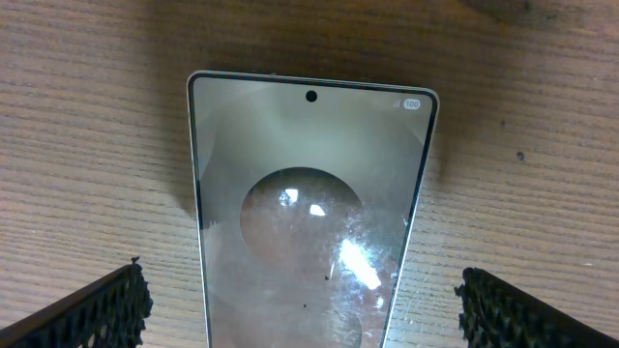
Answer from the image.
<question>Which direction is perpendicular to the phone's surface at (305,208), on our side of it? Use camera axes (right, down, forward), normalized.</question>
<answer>(-0.04, 0.40, -0.92)</answer>
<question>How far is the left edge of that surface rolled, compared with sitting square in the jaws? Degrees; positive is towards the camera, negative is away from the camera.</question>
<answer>-2</answer>
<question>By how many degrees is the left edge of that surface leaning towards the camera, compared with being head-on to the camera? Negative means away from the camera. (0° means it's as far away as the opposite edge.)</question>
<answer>-3</answer>
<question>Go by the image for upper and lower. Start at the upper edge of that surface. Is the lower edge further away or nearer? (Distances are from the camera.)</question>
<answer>further away</answer>
